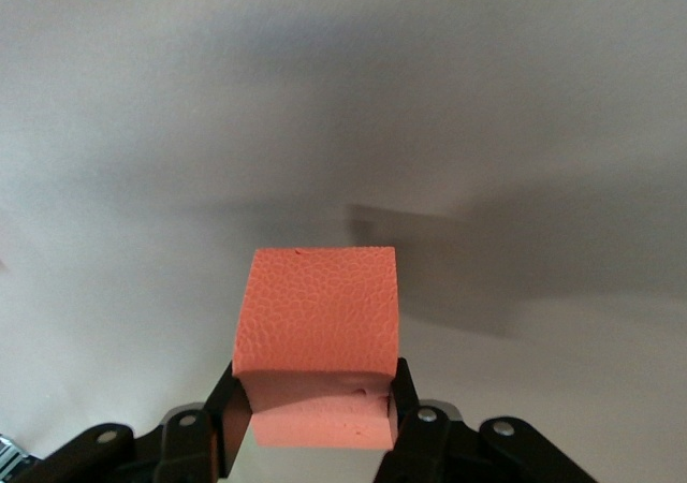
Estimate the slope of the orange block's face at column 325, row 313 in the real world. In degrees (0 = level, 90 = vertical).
78 degrees.
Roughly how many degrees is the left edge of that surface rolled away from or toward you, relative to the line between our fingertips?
Away from me by 3 degrees.
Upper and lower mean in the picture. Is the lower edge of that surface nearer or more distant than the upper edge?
Nearer.
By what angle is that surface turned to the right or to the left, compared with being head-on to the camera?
To the left by 6 degrees.
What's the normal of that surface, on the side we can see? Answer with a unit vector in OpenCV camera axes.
[-0.06, -0.66, -0.75]
